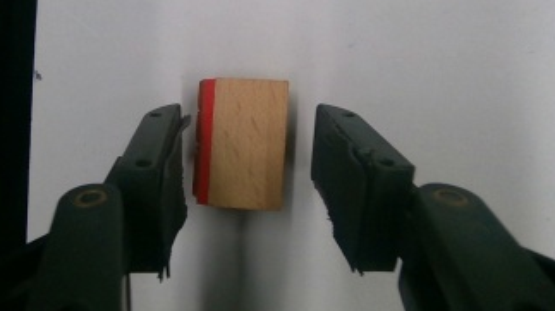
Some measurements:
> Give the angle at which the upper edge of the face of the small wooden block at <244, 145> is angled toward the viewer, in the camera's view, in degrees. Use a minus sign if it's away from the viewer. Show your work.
Normal (right, down, forward): [0.12, 0.10, -0.99]
Result: 4
